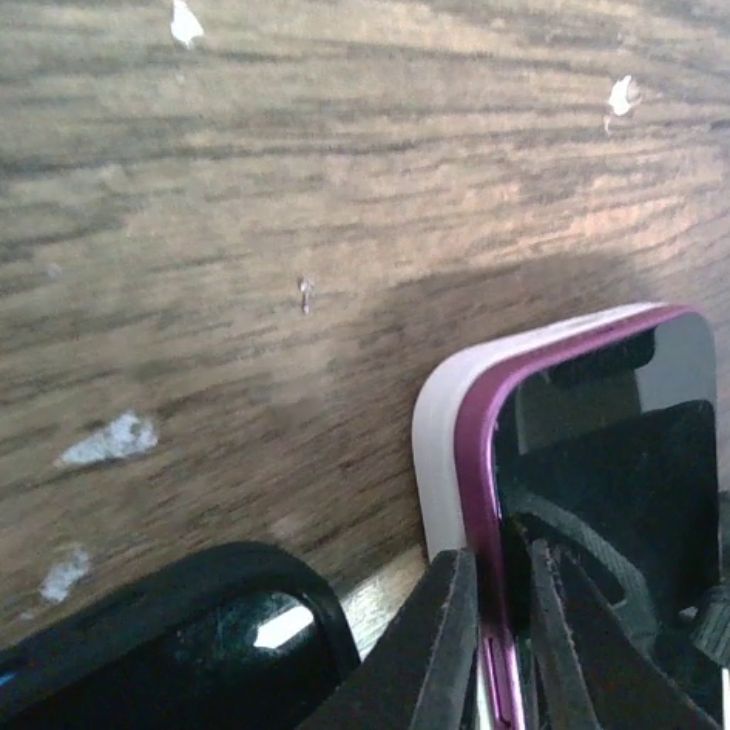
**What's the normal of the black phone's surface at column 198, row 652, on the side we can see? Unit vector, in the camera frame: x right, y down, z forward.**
[0.48, 0.09, -0.87]

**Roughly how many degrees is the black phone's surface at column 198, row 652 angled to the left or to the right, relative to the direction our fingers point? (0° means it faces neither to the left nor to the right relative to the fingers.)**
43° right

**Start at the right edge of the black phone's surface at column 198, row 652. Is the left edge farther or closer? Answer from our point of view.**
Closer

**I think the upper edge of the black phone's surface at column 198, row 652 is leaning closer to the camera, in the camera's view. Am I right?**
Yes

